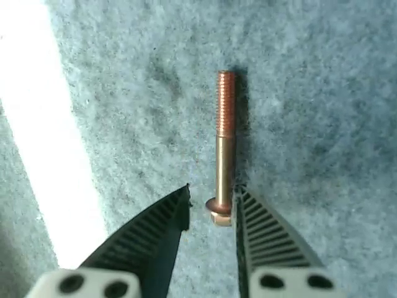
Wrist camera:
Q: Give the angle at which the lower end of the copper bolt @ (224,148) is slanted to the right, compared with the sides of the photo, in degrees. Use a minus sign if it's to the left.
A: -2
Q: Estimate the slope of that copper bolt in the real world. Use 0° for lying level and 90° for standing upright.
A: 5 degrees.
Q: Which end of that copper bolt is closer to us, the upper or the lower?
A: Upper.
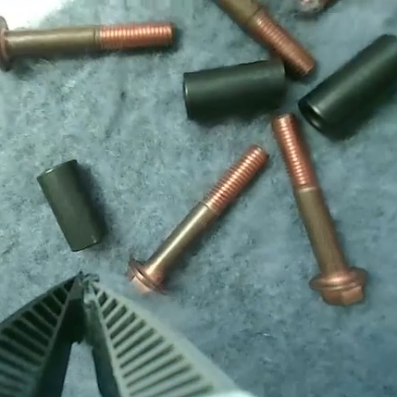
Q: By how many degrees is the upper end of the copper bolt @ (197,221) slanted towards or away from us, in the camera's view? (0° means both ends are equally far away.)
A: 0 degrees.
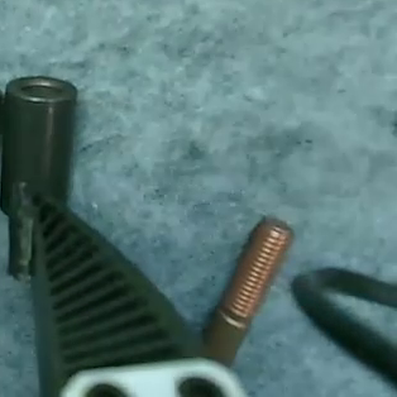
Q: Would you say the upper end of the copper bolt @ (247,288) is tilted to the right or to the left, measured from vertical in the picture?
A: Right.
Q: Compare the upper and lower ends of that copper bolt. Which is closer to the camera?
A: Upper.
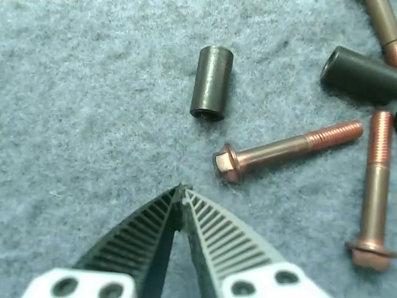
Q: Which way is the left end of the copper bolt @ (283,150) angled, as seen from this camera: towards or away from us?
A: Towards.
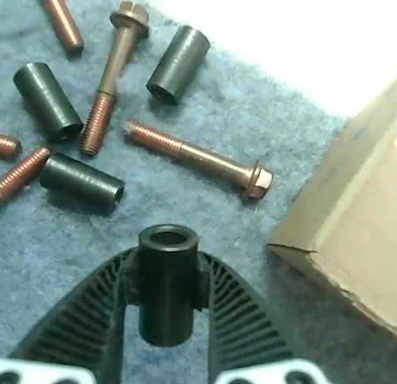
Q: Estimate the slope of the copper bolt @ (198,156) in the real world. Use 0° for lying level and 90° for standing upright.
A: 5 degrees.
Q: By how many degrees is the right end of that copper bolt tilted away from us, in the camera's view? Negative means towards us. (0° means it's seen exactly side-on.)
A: -4
